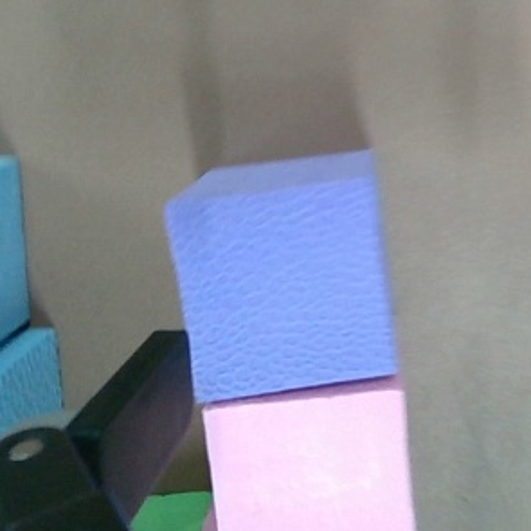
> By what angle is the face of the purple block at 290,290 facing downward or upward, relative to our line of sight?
18 degrees downward
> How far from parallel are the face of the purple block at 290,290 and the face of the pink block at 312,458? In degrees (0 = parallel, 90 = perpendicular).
2 degrees
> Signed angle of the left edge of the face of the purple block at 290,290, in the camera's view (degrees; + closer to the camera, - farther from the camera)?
-5
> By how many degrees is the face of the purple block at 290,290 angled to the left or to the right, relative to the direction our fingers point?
7 degrees to the right
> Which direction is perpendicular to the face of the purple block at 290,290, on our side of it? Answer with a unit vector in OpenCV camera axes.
(-0.12, 0.27, -0.95)
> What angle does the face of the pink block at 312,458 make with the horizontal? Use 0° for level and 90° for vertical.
1 degree
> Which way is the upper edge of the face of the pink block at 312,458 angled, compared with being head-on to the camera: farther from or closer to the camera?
Closer to the camera
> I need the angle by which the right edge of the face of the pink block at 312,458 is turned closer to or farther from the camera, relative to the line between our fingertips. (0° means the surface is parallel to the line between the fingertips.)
5 degrees farther from the camera
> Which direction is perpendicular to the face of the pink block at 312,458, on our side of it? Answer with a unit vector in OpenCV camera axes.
(-0.15, 0.29, -0.94)
